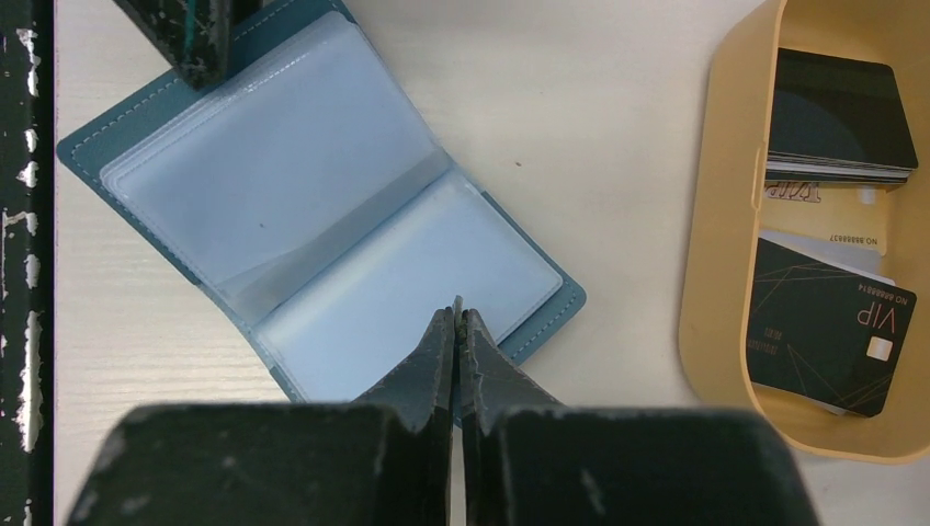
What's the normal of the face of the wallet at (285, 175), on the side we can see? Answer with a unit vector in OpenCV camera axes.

(0.34, 0.09, -0.94)

